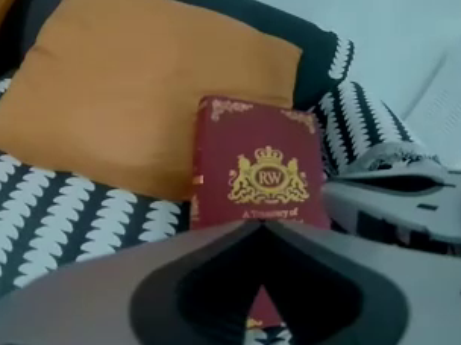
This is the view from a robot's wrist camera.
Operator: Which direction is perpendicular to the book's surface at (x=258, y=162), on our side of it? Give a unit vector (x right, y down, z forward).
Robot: x=0.24, y=-0.10, z=-0.97
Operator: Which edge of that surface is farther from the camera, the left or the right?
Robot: right
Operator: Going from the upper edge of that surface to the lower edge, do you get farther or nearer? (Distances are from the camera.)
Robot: nearer
